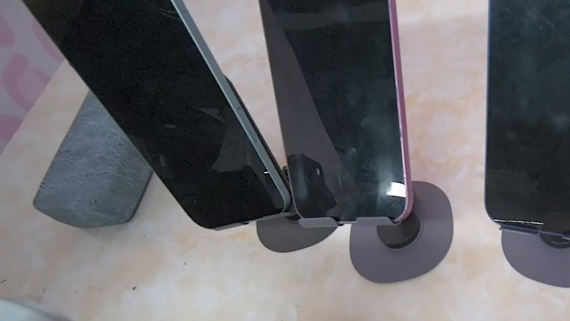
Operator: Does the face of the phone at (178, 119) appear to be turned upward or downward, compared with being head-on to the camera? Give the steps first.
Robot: Normal (right, down, forward): (-0.40, 0.36, -0.84)
Result: downward
